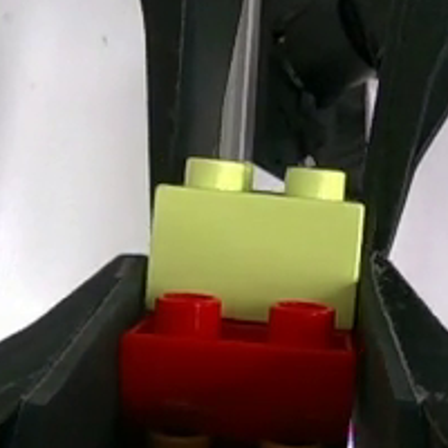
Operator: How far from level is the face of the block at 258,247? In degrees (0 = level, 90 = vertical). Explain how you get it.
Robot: Normal (right, down, forward): x=-0.09, y=0.00, z=-1.00
Up: x=0.68, y=-0.30, z=-0.67
Result: 53°
